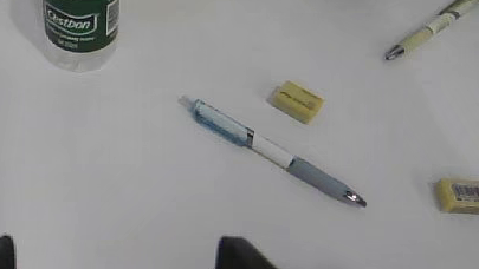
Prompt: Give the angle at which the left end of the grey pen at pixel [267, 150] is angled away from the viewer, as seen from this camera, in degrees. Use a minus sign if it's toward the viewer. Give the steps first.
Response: Ends: left [179, 99]; right [364, 206]
Axis, right to left (right, down, forward): [-0.85, -0.51, 0.16]
Result: 7

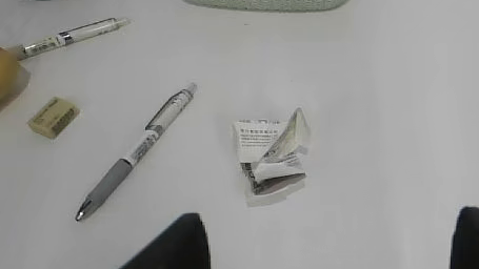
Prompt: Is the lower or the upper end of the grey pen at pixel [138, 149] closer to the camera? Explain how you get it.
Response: Ends: lower [78, 221]; upper [193, 83]
Axis, upper to lower (right, down, forward): [-0.48, 0.71, -0.51]
Result: lower

